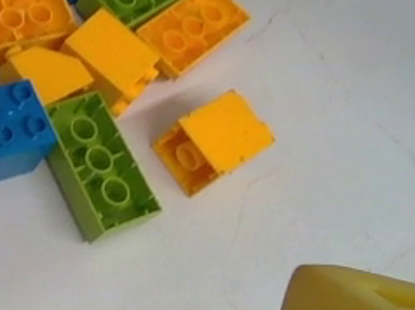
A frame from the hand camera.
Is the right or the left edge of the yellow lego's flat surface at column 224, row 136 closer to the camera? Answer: Left
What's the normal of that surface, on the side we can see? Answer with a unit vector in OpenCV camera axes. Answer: x=0.46, y=-0.39, z=-0.80
